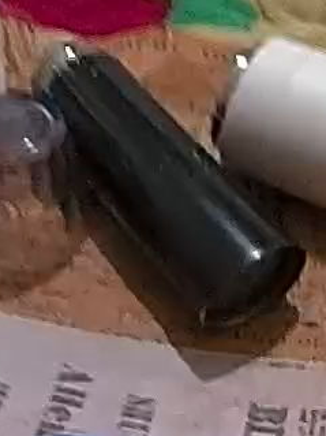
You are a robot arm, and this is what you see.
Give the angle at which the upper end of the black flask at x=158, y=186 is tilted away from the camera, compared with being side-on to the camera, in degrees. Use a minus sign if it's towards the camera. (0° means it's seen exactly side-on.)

35

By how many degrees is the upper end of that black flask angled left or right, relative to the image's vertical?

38 degrees left

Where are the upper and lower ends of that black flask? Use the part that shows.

x=55, y=49 and x=264, y=320

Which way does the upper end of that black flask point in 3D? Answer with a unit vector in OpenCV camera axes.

(-0.51, -0.69, 0.52)

